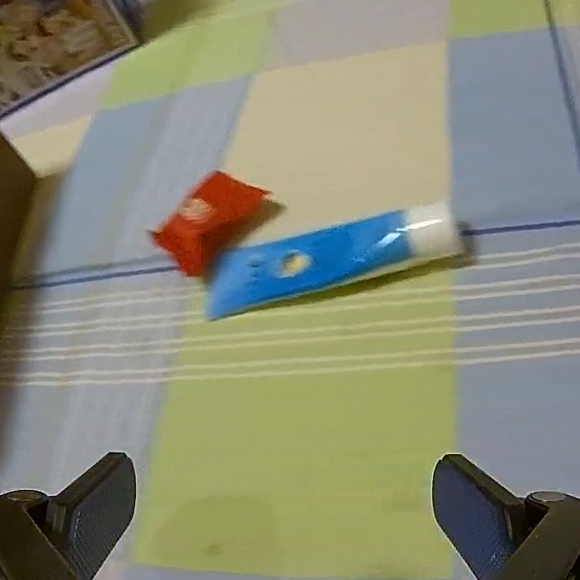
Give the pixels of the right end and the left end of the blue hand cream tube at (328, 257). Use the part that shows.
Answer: (457, 223) and (200, 292)
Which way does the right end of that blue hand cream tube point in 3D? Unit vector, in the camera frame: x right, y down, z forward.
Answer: x=0.86, y=-0.22, z=-0.47
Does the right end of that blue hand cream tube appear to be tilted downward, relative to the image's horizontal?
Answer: no
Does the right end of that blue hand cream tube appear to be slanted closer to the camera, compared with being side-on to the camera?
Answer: yes
